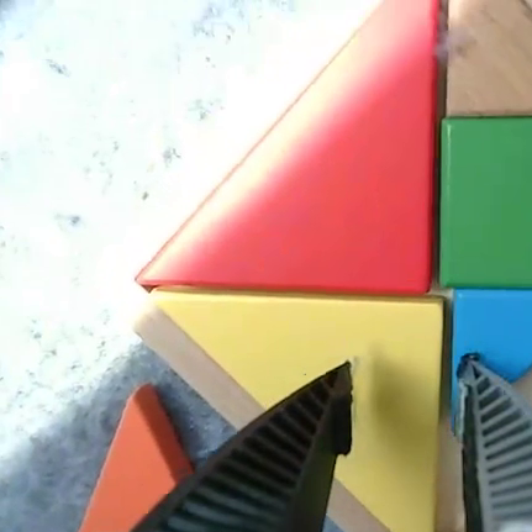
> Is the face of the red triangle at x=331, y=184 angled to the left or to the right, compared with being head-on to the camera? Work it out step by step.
Normal (right, down, forward): [-0.33, 0.17, -0.93]
Result: to the left
